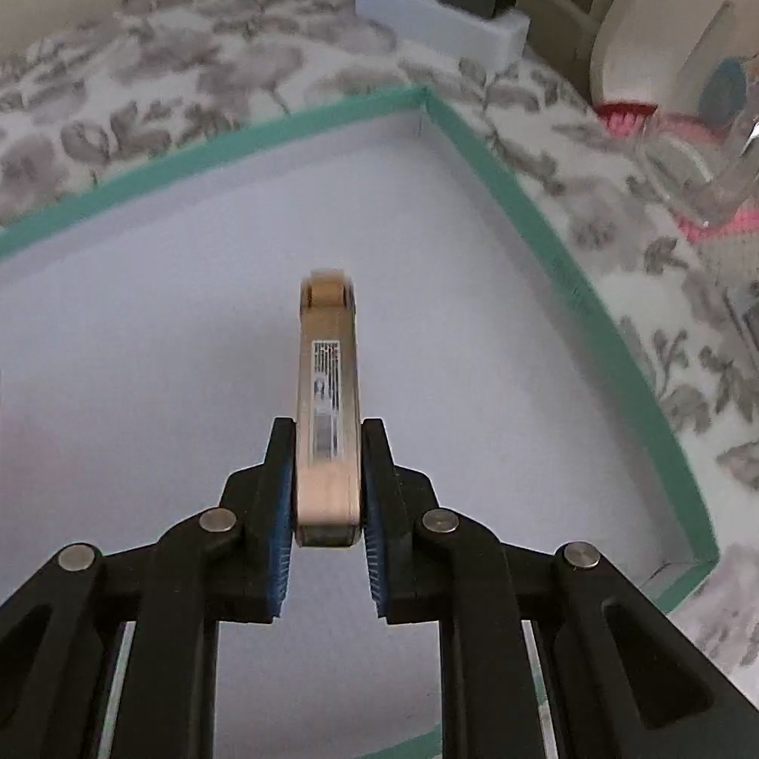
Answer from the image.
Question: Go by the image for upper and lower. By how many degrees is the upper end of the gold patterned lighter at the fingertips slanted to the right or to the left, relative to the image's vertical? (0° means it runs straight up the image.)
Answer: to the right by 1°

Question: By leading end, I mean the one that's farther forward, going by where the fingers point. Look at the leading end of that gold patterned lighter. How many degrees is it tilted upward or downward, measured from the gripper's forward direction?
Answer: upward by 33°

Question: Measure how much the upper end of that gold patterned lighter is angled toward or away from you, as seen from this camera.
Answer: away from me by 33°

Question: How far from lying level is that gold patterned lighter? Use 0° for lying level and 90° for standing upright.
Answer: 15°

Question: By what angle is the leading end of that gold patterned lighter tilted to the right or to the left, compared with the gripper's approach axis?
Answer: to the right by 1°

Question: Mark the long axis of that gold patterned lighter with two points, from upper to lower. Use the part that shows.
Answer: (330, 270) and (326, 548)

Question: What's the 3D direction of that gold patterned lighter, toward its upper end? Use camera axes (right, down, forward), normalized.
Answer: x=-0.06, y=-0.84, z=0.55

